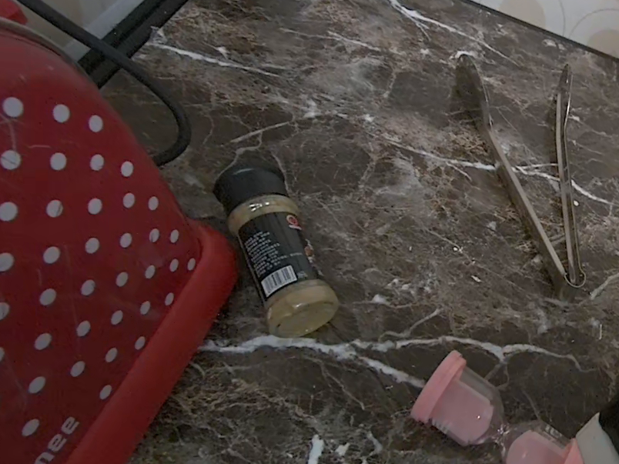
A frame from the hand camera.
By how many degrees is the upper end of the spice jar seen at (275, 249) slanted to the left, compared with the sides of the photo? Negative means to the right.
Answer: 20
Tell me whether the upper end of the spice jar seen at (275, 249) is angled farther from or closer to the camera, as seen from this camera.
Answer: Farther from the camera
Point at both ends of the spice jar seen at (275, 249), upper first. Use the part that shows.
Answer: (242, 160) and (305, 335)
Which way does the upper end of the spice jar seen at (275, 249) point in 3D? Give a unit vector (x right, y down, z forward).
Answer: x=-0.30, y=-0.81, z=0.51
